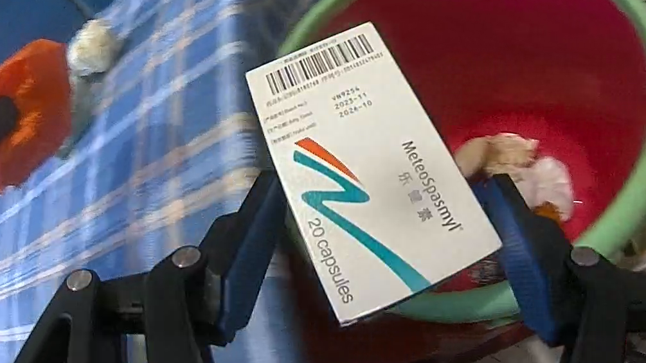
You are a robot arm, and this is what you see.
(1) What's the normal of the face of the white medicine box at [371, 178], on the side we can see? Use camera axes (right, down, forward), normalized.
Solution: x=-0.21, y=-0.30, z=-0.93
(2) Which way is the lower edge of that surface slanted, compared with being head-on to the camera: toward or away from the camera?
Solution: toward
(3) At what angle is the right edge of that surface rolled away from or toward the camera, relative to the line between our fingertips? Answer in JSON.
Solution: {"direction": "toward", "degrees": 4}
